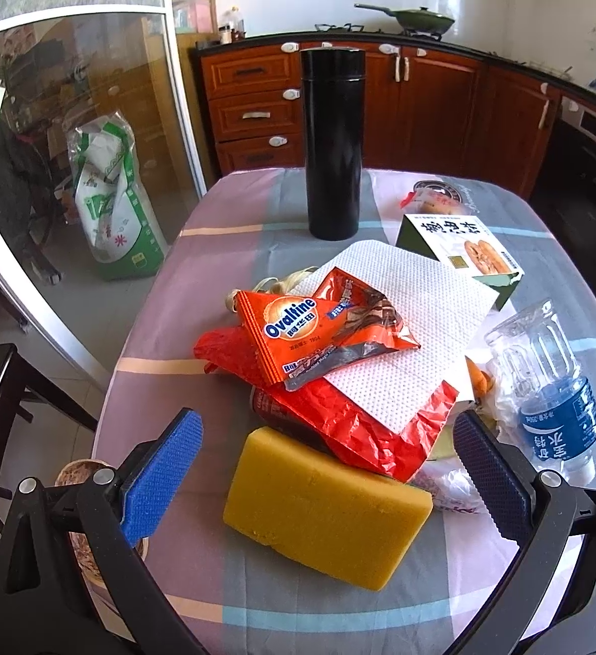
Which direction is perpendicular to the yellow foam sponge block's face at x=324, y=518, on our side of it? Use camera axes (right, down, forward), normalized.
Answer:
[-0.33, -0.11, -0.94]
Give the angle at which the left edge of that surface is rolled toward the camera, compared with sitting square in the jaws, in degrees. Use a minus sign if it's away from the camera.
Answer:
-15
